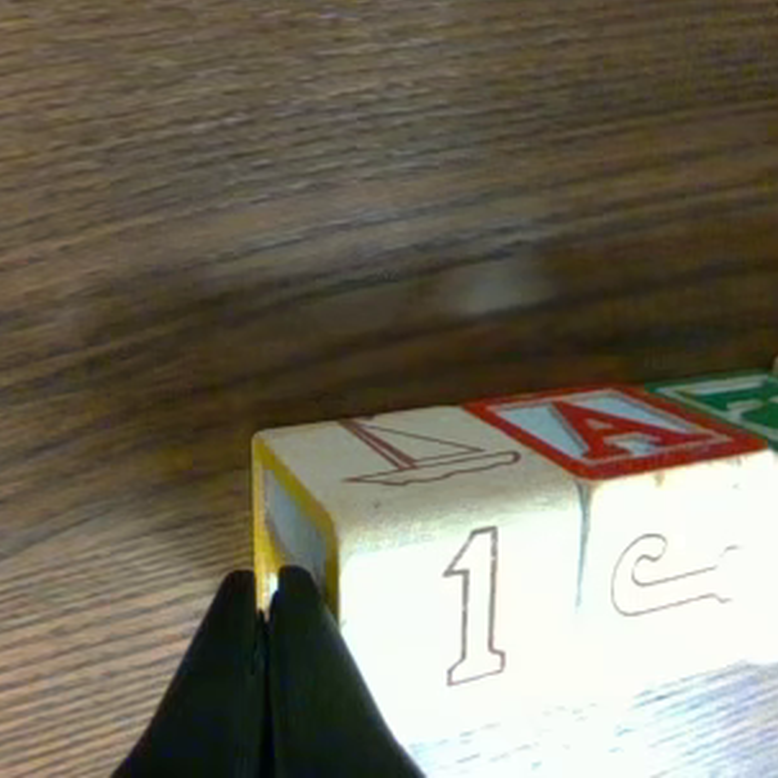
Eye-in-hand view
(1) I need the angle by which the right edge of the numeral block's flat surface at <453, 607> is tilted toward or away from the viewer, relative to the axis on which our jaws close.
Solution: Away by 14°
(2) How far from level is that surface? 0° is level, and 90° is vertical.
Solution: 5°
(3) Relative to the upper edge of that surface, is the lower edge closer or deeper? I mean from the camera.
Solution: Deeper
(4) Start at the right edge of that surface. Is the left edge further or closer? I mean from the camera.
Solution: Closer
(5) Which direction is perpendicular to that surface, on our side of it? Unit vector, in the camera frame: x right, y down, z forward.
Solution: x=0.35, y=0.28, z=-0.89
